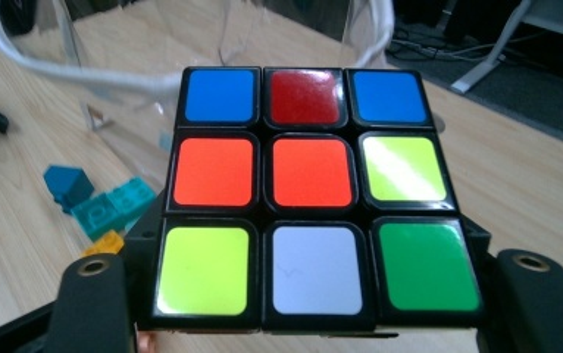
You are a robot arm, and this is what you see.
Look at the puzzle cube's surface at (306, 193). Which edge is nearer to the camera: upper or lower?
Lower
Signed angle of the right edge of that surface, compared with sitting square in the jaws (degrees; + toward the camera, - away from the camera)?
1
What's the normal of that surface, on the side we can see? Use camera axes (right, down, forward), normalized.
x=0.03, y=-0.45, z=-0.89
